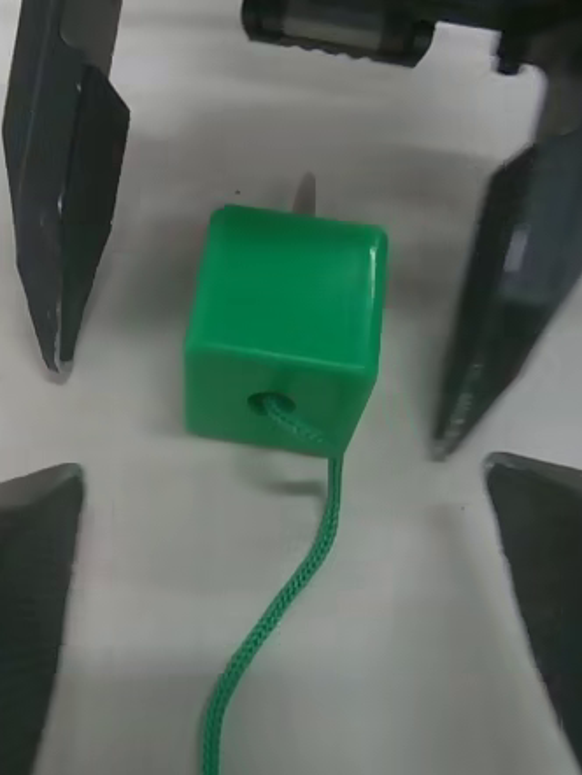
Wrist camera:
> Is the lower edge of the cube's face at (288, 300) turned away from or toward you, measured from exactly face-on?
toward
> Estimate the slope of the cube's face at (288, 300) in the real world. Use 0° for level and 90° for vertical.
2 deg
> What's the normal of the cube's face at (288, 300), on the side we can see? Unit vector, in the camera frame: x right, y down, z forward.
x=0.11, y=-0.50, z=-0.86
